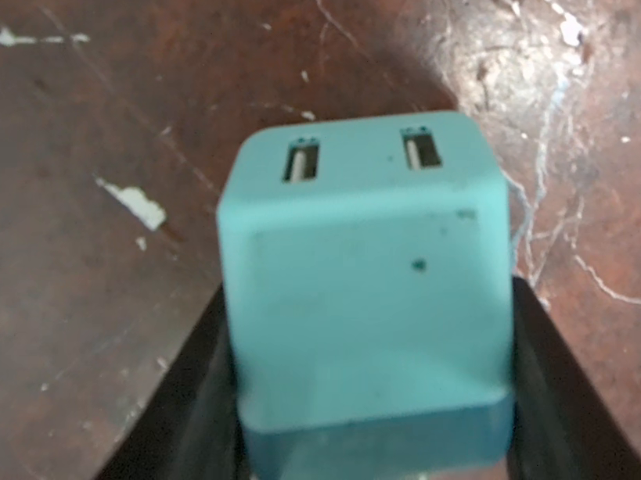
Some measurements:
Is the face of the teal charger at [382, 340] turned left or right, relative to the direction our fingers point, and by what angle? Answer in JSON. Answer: {"direction": "right", "degrees": 4}
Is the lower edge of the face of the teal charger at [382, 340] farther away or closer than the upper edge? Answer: farther away
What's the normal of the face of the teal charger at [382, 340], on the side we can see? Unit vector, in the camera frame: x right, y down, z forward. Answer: (-0.04, 0.53, -0.85)
